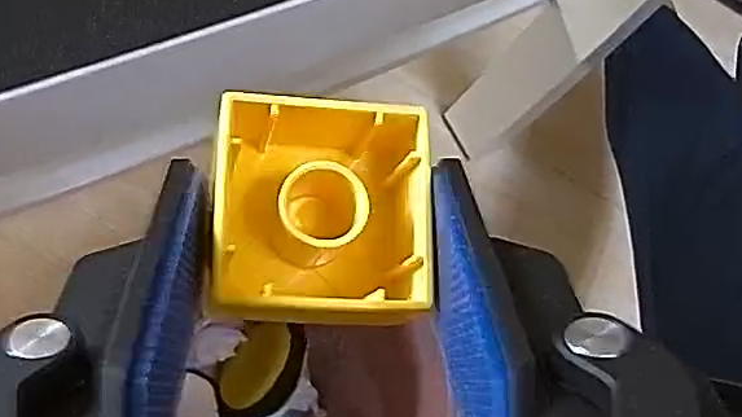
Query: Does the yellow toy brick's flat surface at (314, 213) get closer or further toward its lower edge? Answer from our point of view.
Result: Closer.
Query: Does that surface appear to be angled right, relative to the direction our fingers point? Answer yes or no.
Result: Yes.
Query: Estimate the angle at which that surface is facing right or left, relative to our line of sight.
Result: Right by 14 degrees.
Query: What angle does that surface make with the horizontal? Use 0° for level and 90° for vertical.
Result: 6 degrees.
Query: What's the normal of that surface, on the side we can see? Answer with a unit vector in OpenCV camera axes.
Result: [0.29, -0.22, -0.93]
